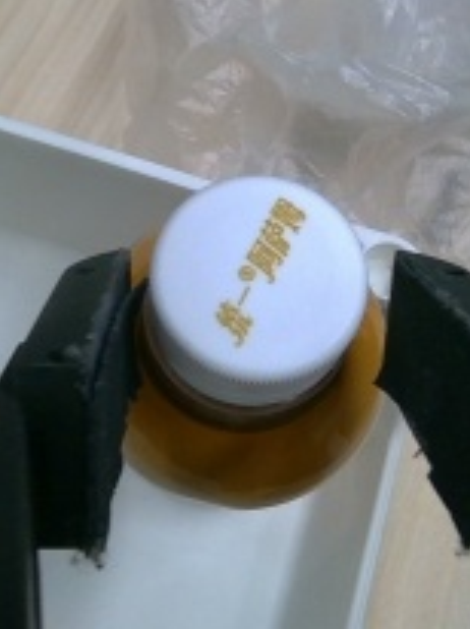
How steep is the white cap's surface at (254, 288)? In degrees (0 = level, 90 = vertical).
3°
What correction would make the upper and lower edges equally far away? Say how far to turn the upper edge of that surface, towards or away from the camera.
turn it towards the camera by 19°
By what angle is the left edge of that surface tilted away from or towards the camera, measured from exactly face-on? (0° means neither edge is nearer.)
towards the camera by 8°
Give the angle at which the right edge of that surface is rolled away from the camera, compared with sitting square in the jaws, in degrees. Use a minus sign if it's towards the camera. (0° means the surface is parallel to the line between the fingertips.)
4
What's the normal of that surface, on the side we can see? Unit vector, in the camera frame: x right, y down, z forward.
(0.11, -0.29, -0.95)
